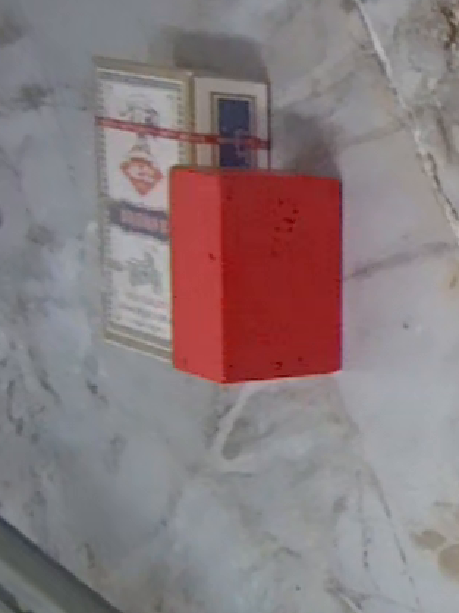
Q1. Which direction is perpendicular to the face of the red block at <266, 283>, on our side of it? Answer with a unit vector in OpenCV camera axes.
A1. x=0.29, y=0.12, z=-0.95

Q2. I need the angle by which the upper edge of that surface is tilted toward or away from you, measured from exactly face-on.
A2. Toward me by 6°

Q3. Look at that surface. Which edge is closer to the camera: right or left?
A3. The left edge

